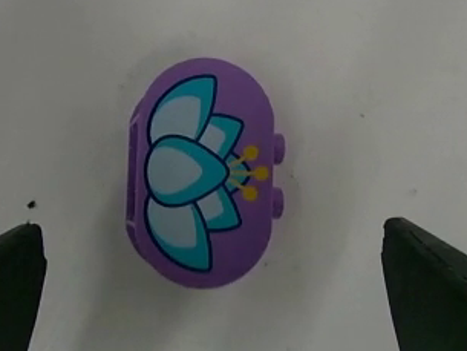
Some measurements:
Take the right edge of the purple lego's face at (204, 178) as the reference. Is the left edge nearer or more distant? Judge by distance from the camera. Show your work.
Normal (right, down, forward): [0.25, -0.04, -0.97]
Result: nearer
